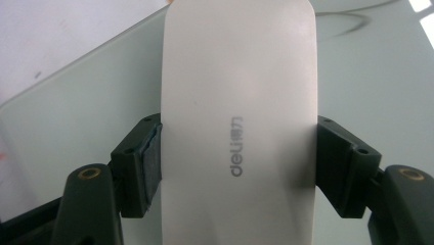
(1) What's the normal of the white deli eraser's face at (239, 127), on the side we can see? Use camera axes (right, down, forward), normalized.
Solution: [-0.03, -0.01, -1.00]
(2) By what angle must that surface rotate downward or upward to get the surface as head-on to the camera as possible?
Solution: turn it 1 degree upward
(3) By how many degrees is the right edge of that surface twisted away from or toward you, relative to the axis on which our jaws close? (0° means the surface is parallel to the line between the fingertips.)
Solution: 2 degrees toward me
